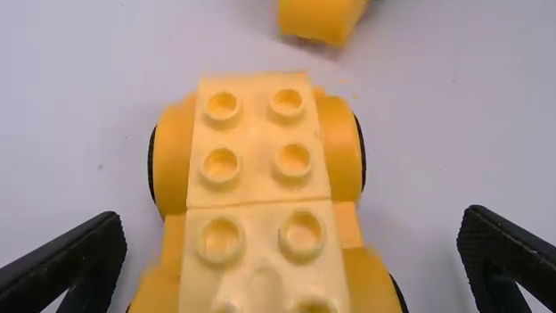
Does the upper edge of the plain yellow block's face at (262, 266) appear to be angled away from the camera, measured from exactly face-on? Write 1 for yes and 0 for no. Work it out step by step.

Normal (right, down, forward): x=0.01, y=-0.51, z=-0.86
Result: 1

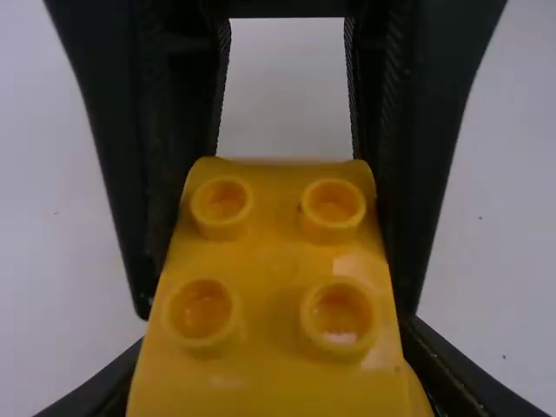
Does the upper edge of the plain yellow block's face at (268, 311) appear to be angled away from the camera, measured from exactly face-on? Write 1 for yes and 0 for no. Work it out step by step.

Normal (right, down, forward): x=-0.04, y=-0.52, z=-0.86
Result: 1

